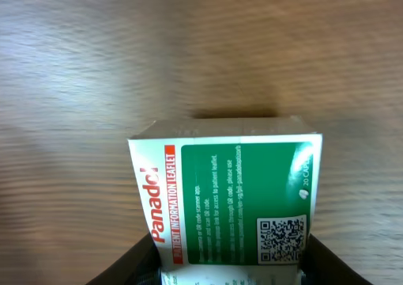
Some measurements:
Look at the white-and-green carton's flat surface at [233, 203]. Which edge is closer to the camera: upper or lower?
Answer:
upper
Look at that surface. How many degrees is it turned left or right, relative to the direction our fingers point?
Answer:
left by 2°
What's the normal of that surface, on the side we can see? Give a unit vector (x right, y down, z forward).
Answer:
[-0.17, 0.24, -0.96]
